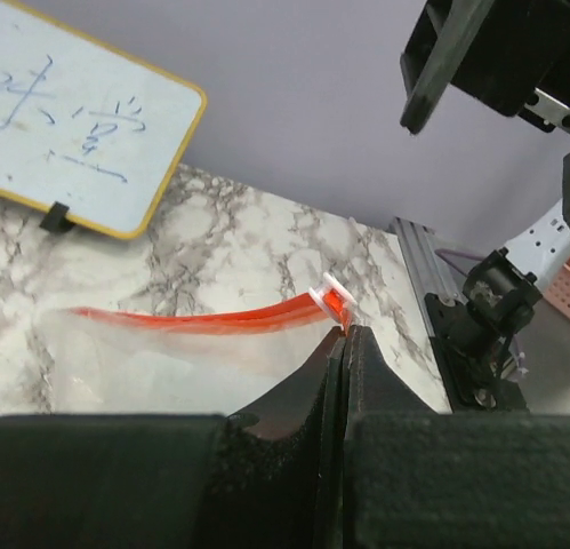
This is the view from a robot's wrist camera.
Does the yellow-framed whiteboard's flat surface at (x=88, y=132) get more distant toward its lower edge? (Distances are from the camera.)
No.
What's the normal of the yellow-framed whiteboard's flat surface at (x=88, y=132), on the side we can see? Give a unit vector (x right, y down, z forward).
(0.19, -0.29, -0.94)
